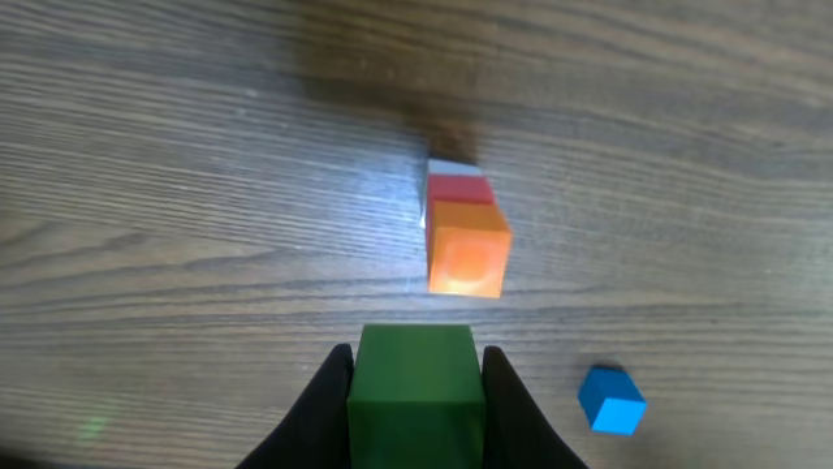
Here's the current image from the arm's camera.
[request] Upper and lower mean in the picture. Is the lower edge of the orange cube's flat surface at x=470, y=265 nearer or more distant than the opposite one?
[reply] More distant
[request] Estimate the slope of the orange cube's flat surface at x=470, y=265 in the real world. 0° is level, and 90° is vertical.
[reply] 3°
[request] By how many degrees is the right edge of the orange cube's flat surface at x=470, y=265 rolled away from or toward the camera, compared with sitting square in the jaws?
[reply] 2° away
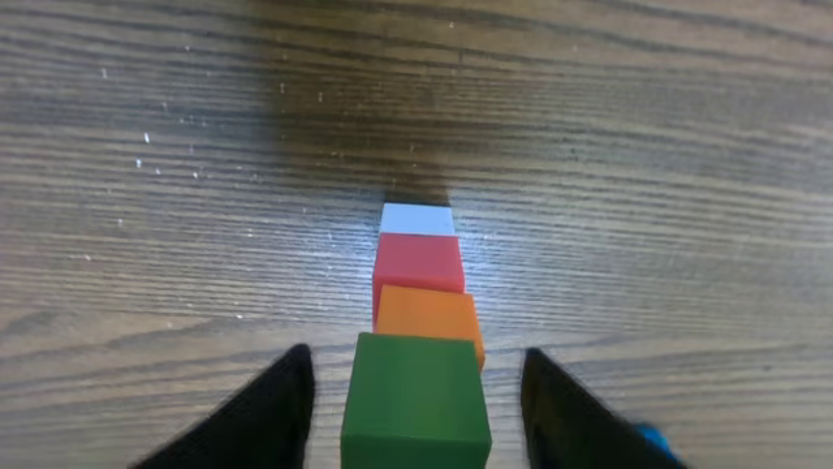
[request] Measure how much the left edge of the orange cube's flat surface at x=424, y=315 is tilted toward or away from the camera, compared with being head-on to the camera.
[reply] 4° toward
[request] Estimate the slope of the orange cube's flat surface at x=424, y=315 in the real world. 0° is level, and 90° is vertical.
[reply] 87°
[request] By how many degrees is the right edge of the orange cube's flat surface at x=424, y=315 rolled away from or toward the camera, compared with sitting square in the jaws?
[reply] 1° away
